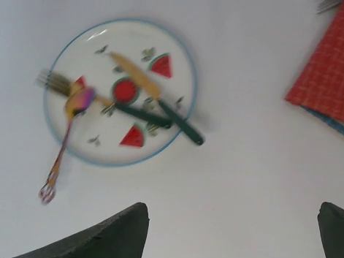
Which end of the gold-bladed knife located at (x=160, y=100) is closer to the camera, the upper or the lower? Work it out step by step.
Ends: upper (x=114, y=49); lower (x=200, y=144)
Axis, lower to upper (right, down, forward): (-0.54, -0.62, 0.57)
Result: lower
